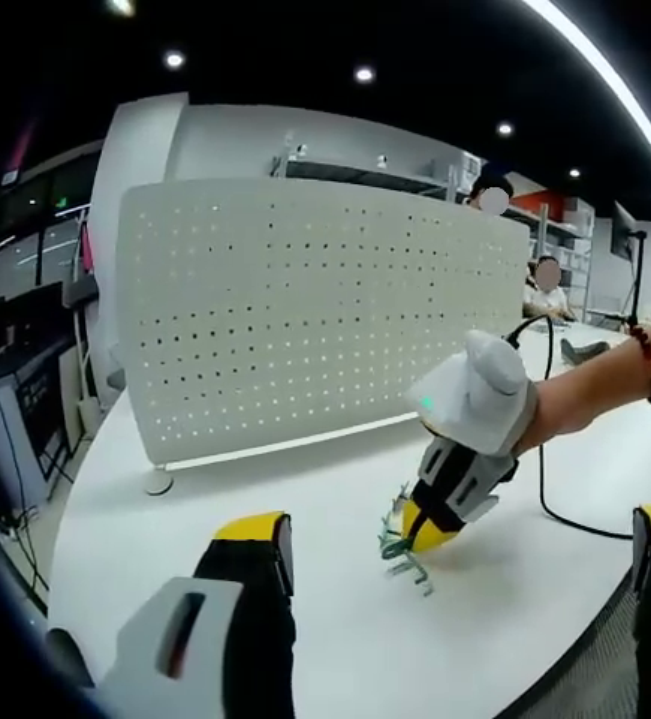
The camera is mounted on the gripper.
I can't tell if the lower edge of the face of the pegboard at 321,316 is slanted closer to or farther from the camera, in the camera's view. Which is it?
farther
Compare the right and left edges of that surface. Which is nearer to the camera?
left
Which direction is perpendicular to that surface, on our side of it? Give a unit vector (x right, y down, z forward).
[0.30, 0.26, -0.92]
